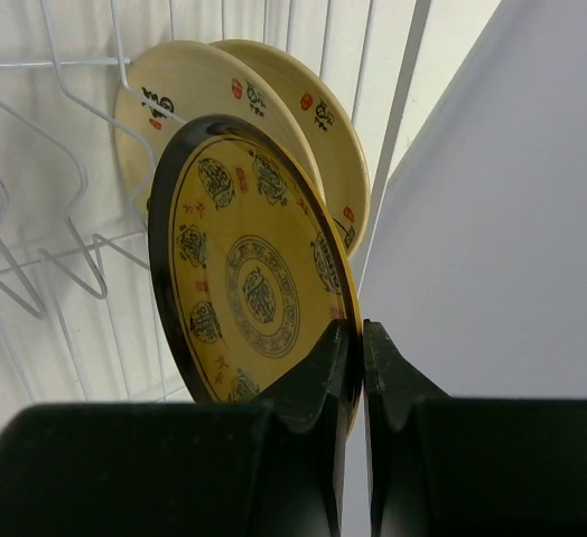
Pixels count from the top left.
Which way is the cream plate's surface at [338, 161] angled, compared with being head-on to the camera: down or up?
down
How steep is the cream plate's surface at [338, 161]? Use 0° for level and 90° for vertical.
70°
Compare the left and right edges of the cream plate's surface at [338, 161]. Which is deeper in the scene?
the left edge
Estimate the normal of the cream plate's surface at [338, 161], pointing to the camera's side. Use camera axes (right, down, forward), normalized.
(-0.51, 0.46, -0.72)
